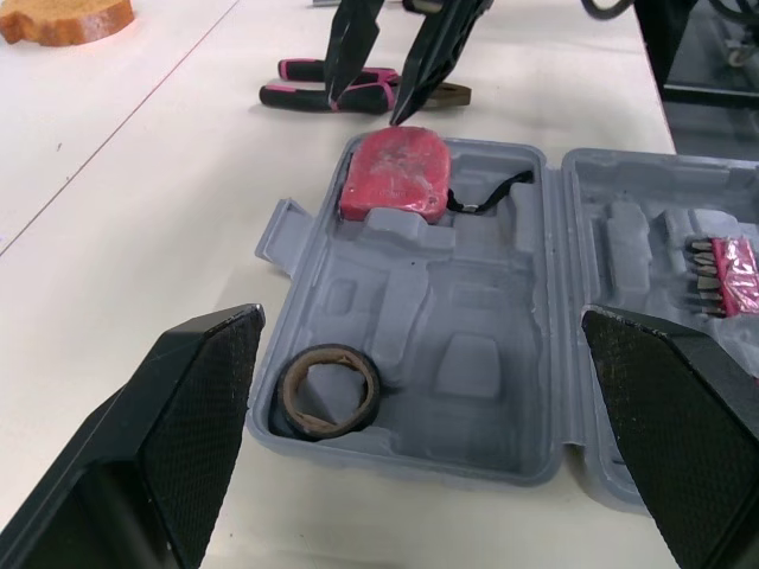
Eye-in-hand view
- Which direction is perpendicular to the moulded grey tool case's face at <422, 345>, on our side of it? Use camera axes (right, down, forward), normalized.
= x=-0.01, y=-0.62, z=-0.78
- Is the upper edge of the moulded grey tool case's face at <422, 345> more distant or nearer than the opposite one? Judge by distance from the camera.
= more distant
